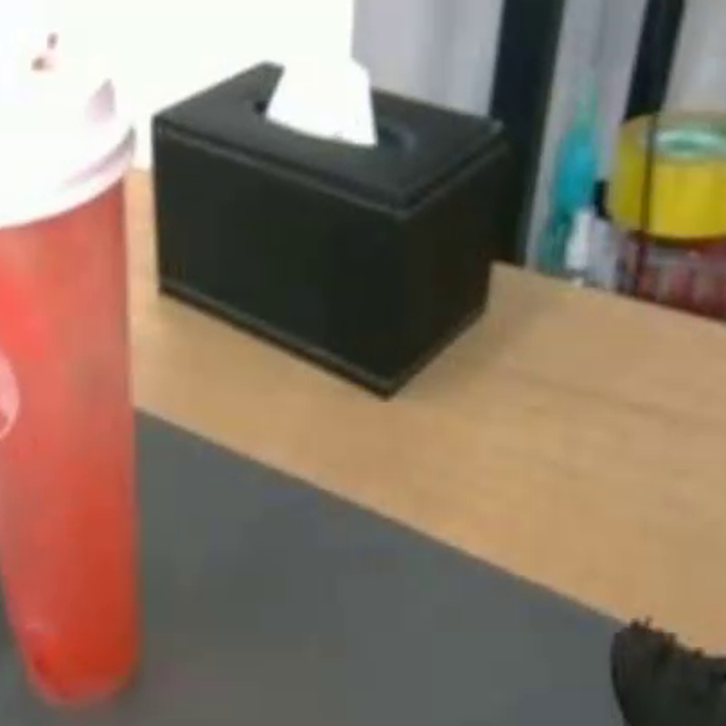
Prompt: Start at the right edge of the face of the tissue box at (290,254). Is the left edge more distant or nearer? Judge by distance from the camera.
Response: more distant

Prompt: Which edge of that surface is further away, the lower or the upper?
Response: the lower edge

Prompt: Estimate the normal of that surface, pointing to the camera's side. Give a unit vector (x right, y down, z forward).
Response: [-0.51, 0.37, -0.77]

